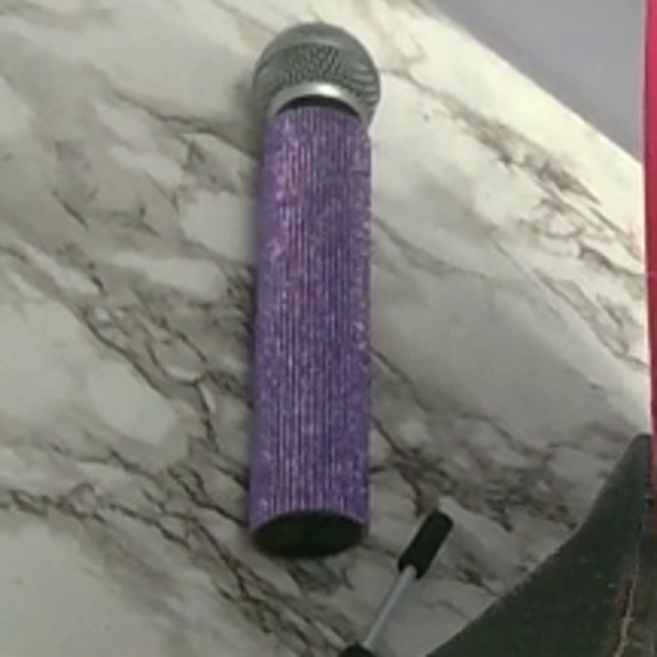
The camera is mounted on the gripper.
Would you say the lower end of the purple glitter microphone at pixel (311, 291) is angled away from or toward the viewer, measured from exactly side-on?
Toward.
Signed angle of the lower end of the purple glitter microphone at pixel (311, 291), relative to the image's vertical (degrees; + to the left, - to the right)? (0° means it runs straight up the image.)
1
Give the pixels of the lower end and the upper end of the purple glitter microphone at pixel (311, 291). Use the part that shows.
(306, 556) and (318, 24)
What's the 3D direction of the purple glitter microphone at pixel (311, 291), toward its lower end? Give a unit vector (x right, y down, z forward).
(-0.01, 0.80, -0.60)
